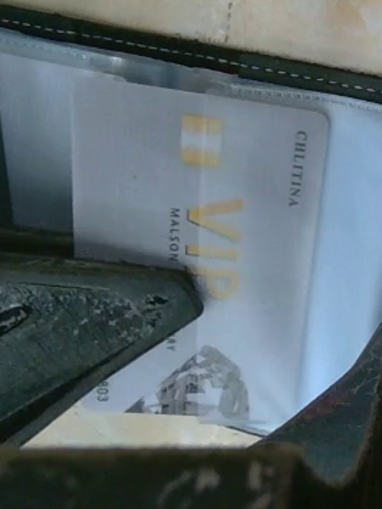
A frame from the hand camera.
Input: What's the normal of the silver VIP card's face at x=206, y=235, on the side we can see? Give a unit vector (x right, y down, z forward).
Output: [-0.37, 0.37, -0.85]
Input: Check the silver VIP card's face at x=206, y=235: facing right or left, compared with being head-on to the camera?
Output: Left.
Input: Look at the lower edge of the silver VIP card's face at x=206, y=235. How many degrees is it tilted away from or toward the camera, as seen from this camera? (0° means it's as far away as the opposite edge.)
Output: Away by 21 degrees.
